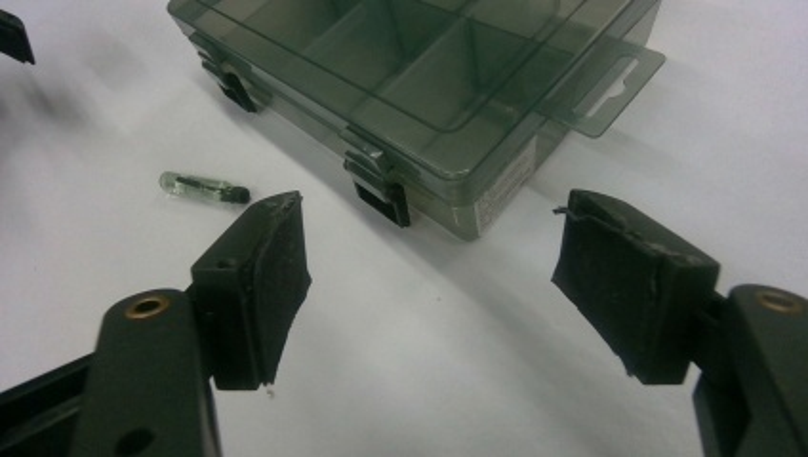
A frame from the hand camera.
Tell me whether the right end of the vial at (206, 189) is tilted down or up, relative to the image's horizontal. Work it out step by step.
Ends: right (251, 197); left (158, 181)
Result: Down.
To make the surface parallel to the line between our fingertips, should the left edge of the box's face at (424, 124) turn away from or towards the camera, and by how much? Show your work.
Normal (right, down, forward): [-0.20, -0.53, -0.83]
Line between the fingertips: [1.00, 0.01, 0.01]
Result: Turn it towards the camera by 12 deg.
